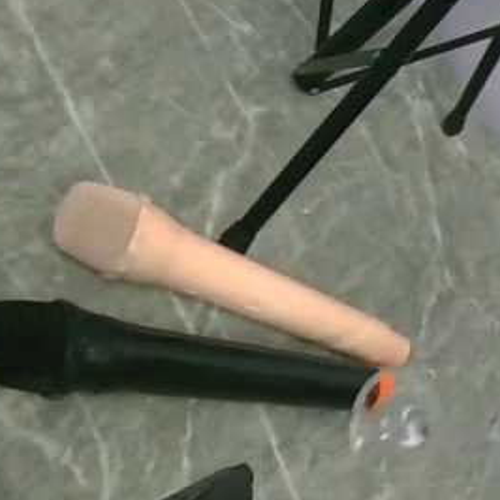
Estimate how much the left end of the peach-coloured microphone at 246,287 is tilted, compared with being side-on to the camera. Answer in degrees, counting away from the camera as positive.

-28

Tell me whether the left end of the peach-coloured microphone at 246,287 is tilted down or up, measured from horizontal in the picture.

Up.

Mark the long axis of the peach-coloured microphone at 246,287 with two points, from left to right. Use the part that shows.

59,208 and 407,356

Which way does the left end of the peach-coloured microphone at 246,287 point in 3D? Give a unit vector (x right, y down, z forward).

(-0.82, -0.38, -0.43)

